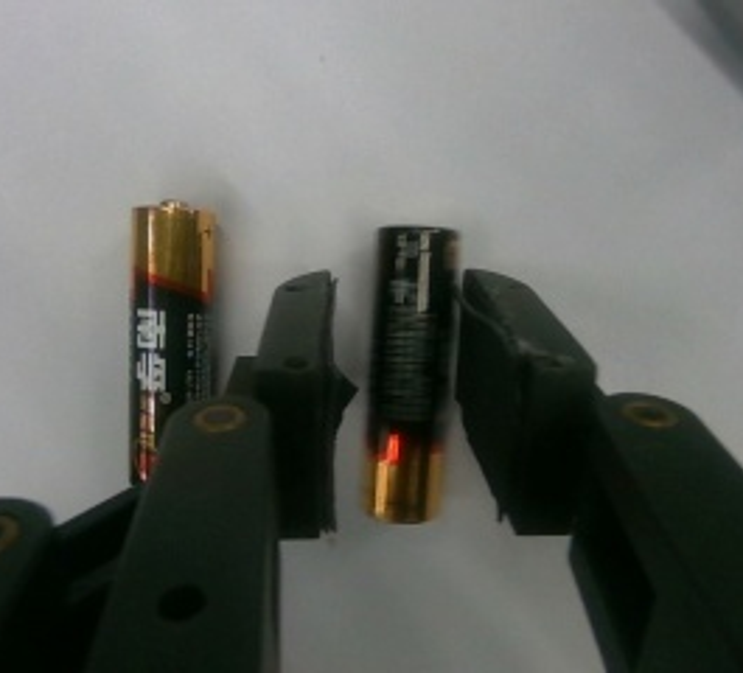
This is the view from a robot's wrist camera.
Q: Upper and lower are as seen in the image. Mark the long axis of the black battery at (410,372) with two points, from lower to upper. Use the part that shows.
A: (400,522) and (420,226)
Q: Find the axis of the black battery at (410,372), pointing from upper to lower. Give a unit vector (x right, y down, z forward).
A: [-0.06, 1.00, 0.07]
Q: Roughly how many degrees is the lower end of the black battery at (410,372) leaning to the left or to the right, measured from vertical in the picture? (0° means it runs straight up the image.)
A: left by 4°
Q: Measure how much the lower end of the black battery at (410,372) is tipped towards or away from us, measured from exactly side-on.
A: away by 8°
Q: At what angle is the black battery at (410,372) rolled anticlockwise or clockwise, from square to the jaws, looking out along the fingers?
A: clockwise by 3°
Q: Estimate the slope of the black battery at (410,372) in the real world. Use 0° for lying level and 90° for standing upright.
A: 1°
